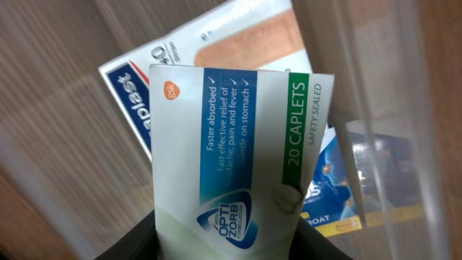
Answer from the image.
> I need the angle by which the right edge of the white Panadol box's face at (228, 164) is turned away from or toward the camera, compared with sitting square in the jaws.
Toward by 2°.
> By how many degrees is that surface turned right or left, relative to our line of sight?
Left by 2°.
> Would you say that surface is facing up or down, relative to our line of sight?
Down.
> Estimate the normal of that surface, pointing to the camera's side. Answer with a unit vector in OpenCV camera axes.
(-0.03, 0.17, -0.99)
